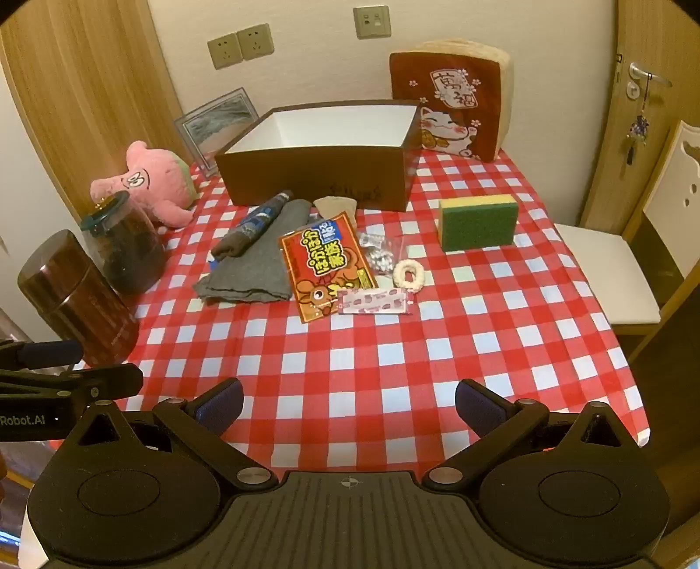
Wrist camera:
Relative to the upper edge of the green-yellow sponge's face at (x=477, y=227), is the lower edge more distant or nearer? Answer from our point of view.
More distant.
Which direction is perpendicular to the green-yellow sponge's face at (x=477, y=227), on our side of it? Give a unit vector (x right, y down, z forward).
(0.02, 0.68, -0.73)
